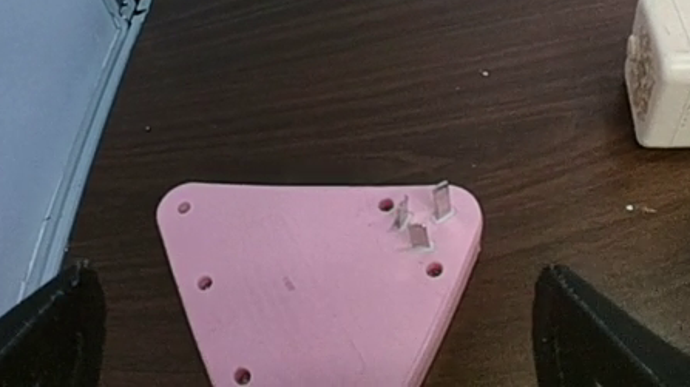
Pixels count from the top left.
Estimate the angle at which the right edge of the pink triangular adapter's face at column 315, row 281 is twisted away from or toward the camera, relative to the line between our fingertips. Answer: toward the camera by 12 degrees
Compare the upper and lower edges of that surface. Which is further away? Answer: the upper edge
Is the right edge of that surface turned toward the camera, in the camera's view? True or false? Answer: true
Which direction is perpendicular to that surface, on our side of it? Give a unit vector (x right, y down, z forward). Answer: x=-0.17, y=-0.55, z=-0.82
